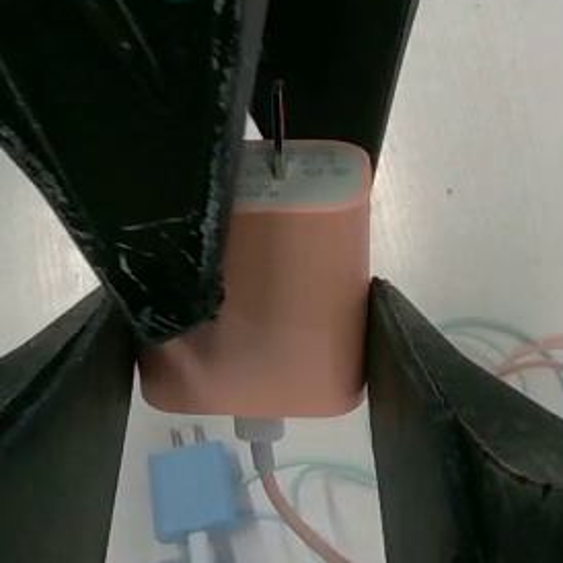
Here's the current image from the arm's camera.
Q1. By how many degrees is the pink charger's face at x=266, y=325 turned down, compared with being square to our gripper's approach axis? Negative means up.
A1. -29

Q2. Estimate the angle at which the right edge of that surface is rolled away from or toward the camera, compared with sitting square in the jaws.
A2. 2 deg away from the camera.

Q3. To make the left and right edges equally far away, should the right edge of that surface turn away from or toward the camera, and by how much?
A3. Turn it 1 deg toward the camera.

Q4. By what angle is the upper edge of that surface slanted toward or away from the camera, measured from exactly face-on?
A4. 30 deg toward the camera.

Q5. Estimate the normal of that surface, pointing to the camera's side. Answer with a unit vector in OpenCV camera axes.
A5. x=0.03, y=0.45, z=-0.89

